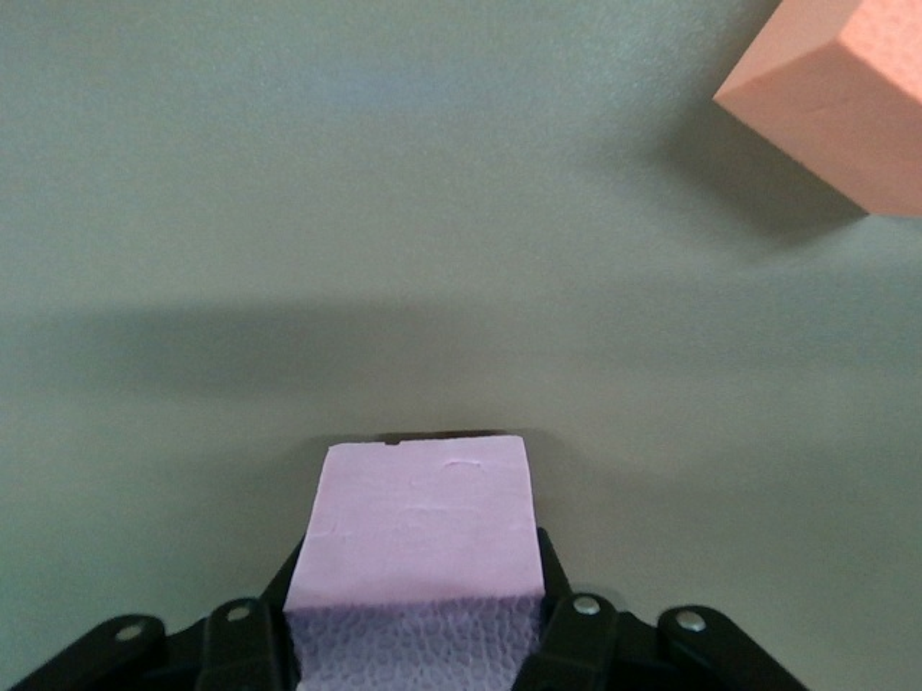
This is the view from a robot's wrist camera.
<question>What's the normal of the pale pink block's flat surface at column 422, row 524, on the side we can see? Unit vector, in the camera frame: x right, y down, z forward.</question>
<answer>(-0.02, -0.90, -0.43)</answer>
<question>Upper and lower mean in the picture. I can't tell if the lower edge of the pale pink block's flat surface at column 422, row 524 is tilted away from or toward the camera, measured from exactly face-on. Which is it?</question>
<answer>Toward the camera.</answer>
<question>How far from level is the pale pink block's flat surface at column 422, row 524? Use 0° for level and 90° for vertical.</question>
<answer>79°.</answer>
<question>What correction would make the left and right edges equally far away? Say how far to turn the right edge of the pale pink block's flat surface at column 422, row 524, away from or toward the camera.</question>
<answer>Turn it 5° away from the camera.</answer>
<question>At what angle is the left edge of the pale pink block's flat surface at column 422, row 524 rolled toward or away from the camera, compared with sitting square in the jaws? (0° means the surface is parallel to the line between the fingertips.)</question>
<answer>1° away from the camera.</answer>
